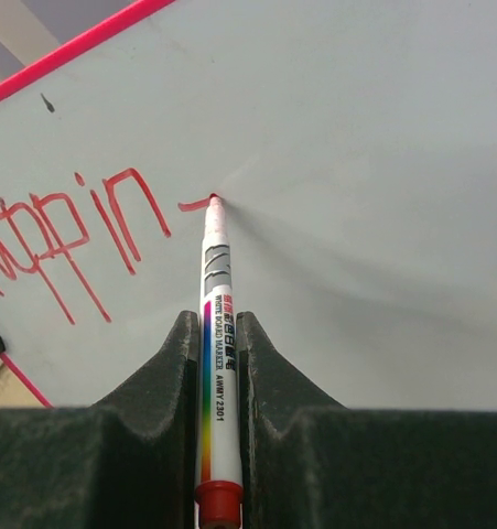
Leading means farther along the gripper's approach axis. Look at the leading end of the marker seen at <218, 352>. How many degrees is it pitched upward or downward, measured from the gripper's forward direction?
Downward by 14°
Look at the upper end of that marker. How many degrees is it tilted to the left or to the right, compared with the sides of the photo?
To the left by 1°
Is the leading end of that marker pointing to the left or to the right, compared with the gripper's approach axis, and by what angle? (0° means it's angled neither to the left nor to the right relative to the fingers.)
To the left by 1°
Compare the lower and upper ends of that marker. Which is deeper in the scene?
The upper end
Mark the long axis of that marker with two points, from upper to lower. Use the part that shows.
<216, 194> and <220, 528>
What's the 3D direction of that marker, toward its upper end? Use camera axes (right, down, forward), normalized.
x=-0.06, y=-0.52, z=0.85
